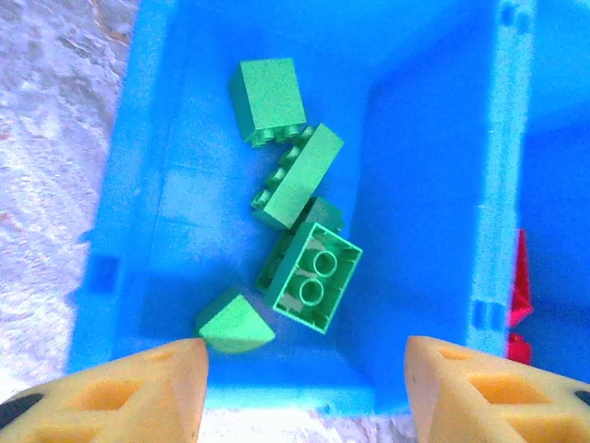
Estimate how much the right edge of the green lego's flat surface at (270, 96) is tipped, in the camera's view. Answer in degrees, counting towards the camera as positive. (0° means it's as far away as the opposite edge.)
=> -16
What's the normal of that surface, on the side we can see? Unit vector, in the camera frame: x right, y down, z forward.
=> [0.32, -0.03, -0.95]
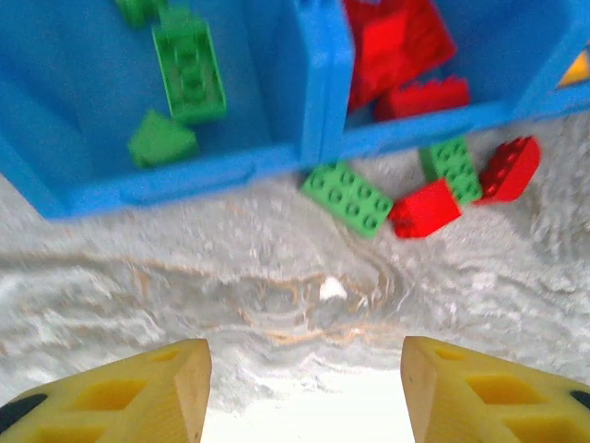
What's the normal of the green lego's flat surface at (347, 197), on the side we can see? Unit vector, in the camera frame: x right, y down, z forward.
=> [0.17, -0.02, -0.99]
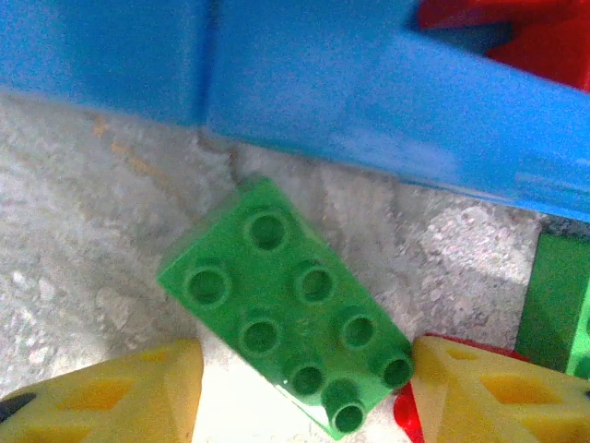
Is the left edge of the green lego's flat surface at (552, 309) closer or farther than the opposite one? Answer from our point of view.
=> farther
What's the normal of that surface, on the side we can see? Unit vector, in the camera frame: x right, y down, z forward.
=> [-0.96, -0.06, -0.26]
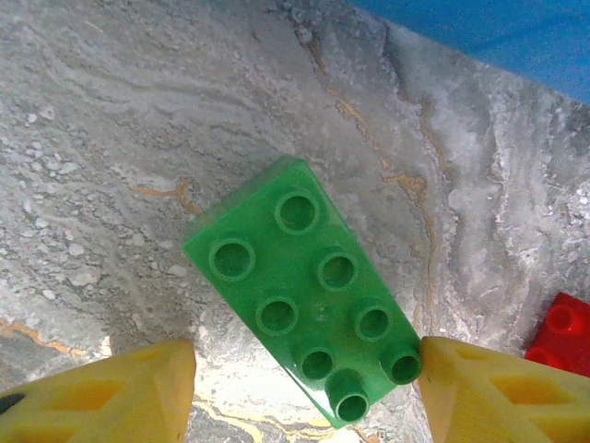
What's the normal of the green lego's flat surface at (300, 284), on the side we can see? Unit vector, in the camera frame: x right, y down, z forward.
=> [0.18, 0.28, -0.94]
